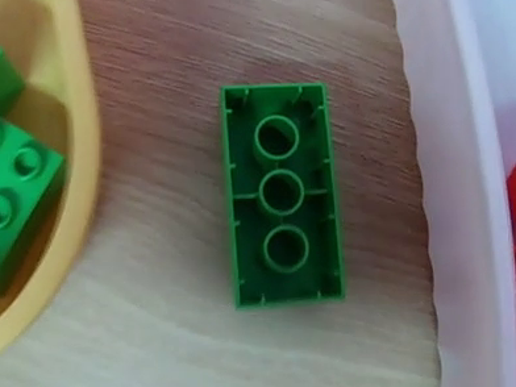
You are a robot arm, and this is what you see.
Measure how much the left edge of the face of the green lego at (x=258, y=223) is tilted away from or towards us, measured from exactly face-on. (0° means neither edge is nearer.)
towards by 5°

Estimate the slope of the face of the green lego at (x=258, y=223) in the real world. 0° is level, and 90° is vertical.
5°

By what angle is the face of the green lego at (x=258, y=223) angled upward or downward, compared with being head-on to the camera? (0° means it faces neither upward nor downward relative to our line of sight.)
up by 9°

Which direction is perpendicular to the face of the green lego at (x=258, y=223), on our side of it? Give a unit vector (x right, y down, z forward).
(0.09, -0.21, -0.97)

